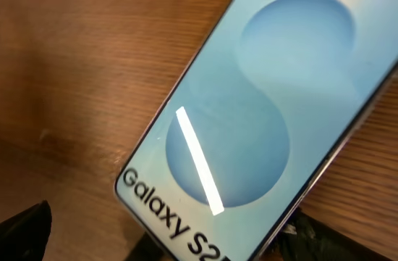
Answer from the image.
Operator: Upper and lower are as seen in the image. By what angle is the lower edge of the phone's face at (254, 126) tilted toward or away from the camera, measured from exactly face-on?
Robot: 8 deg toward
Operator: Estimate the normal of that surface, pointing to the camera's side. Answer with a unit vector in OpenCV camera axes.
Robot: x=-0.18, y=-0.12, z=-0.98
